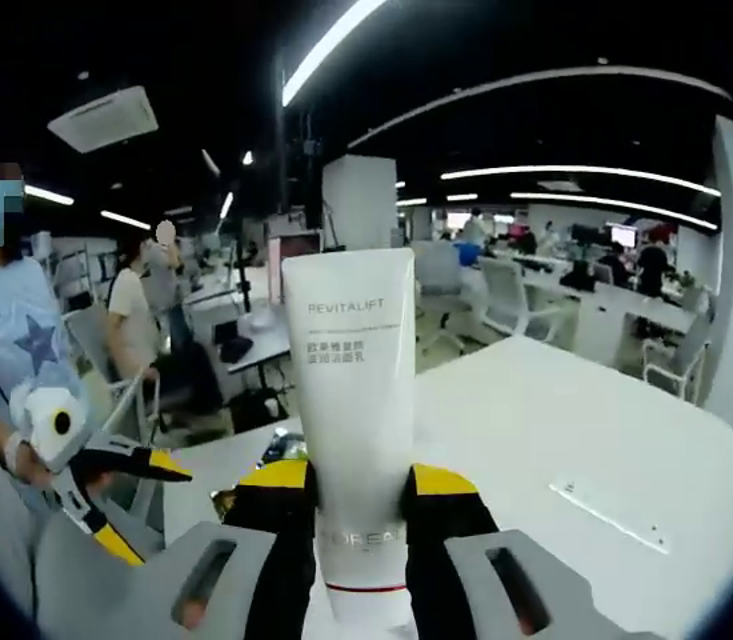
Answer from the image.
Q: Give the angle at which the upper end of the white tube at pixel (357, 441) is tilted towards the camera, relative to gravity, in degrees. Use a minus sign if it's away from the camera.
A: -16
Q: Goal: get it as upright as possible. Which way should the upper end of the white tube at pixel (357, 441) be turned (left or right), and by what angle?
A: Turn it left by 1°.
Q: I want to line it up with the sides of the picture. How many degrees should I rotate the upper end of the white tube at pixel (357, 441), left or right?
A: Turn it right by 3°.
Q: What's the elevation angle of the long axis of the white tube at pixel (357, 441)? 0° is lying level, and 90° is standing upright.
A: 74°.
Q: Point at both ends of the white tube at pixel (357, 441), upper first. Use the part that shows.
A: (348, 250) and (368, 626)
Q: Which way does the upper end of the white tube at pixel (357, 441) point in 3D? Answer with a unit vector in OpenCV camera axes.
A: [-0.04, -1.00, -0.03]
